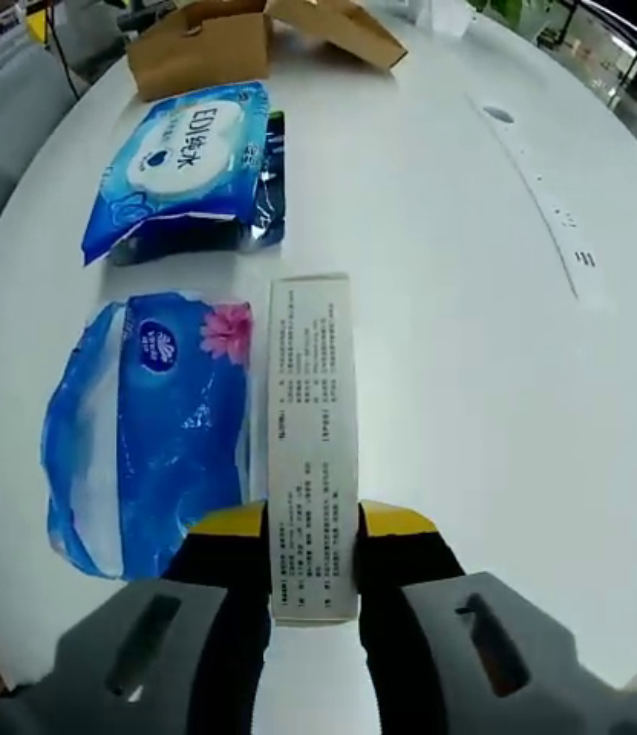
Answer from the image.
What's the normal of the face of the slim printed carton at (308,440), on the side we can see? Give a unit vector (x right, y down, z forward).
(0.00, -0.21, -0.98)
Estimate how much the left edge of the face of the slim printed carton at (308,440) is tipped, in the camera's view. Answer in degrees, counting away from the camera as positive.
2
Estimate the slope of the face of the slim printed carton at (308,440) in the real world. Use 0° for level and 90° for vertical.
2°
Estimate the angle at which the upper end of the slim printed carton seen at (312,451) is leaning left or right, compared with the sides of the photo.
left by 1°
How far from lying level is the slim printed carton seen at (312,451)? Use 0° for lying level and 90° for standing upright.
2°
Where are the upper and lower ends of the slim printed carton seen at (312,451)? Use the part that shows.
(308,275) and (317,625)
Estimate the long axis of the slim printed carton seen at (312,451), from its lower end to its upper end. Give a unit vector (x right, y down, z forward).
(-0.03, -0.98, 0.21)
